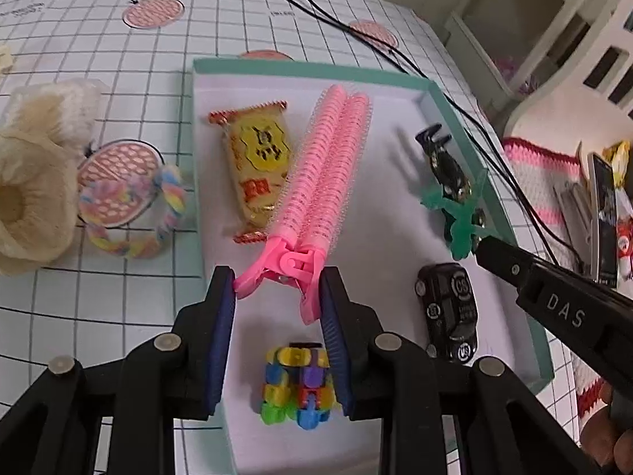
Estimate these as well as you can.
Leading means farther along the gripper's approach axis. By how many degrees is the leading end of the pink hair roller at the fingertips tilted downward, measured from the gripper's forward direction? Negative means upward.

-44

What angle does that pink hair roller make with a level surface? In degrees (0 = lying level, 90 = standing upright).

6 degrees

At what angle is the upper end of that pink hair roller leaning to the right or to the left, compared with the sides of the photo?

19 degrees to the right

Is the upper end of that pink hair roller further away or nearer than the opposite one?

further away

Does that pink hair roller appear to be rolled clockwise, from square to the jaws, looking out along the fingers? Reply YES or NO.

YES

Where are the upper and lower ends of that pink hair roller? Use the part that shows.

(351,89) and (273,311)

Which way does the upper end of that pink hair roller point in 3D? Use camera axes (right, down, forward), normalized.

x=0.29, y=-0.87, z=0.40

